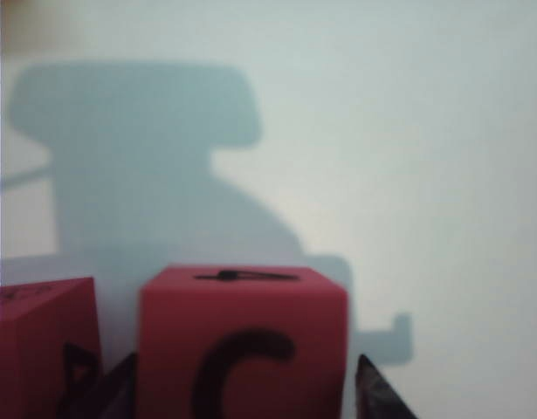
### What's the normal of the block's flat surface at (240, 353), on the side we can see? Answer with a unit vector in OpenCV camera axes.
x=0.06, y=-0.04, z=-1.00

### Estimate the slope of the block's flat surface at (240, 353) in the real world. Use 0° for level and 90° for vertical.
5 deg.

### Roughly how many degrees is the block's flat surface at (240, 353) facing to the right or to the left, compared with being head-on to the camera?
0 deg.

